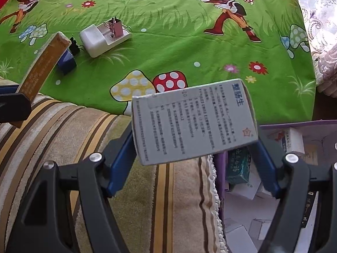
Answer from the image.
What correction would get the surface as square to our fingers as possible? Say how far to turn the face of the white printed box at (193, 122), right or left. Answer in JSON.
{"turn": "left", "degrees": 5}
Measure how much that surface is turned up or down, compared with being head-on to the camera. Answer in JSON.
{"direction": "up", "degrees": 7}
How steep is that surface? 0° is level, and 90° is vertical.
14°.
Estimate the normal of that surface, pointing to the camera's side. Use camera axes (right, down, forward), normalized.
x=-0.08, y=-0.11, z=-0.99
